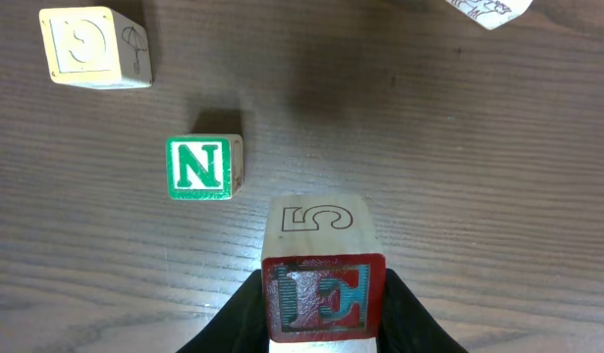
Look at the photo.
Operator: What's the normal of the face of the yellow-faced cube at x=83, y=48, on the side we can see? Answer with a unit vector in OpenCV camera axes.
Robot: (0.00, 0.18, -0.98)
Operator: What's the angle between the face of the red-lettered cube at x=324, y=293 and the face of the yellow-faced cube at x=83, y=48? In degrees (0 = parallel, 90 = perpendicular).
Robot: 11 degrees
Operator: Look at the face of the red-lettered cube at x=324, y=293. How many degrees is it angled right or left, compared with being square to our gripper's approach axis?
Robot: 2 degrees right
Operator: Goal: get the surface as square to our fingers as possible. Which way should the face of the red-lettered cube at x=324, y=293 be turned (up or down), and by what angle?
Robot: turn it 5 degrees down
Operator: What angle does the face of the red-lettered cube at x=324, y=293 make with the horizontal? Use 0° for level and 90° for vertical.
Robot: 11 degrees
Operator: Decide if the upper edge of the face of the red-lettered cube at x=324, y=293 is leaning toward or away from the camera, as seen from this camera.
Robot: toward
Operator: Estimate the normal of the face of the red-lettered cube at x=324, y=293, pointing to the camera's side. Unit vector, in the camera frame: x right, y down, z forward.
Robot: (-0.01, 0.36, -0.93)
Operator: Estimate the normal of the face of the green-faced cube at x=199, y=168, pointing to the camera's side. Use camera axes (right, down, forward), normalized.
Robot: (0.00, 0.15, -0.99)
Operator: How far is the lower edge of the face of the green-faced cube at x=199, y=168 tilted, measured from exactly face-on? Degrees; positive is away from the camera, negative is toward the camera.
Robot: 7
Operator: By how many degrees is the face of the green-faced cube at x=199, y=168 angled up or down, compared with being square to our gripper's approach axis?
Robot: 18 degrees up
